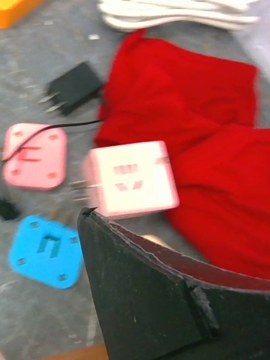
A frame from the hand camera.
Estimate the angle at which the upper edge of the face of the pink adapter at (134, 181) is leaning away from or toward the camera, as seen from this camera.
away by 14 deg
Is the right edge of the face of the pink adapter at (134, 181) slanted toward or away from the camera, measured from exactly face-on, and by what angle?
away by 19 deg
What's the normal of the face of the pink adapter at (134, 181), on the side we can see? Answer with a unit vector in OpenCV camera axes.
(0.32, -0.23, -0.92)
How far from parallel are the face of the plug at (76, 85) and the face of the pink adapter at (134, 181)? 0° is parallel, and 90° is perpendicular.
5 deg
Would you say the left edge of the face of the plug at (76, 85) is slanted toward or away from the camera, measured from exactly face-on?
toward
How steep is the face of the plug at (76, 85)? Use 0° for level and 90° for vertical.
1 deg
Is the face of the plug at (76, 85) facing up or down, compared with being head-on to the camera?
up
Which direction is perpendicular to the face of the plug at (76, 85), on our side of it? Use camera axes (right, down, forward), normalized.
(0.39, -0.25, -0.89)
